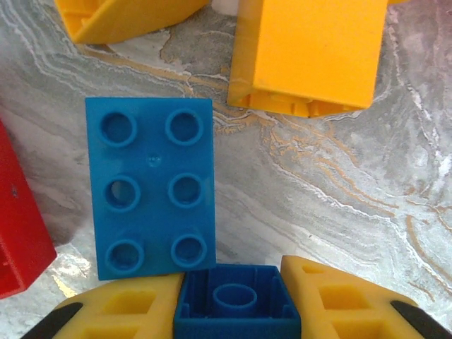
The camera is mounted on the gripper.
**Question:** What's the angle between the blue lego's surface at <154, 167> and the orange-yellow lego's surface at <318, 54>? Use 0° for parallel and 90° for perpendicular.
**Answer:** 1 degree

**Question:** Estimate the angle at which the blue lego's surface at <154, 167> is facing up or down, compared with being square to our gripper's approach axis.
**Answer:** 20 degrees up

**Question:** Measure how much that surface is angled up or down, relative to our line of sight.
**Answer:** 5 degrees down

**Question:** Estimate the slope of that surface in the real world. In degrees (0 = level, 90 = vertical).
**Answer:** 1 degree

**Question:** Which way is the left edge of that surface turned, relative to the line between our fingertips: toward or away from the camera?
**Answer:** toward

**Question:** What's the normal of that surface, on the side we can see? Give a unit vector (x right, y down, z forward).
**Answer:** (0.19, 0.09, -0.98)

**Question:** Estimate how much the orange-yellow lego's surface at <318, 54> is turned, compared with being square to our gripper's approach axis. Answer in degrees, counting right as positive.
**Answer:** 14

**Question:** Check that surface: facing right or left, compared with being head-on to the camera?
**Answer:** right

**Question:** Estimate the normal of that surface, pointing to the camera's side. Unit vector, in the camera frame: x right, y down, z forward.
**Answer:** (0.20, 0.10, -0.97)

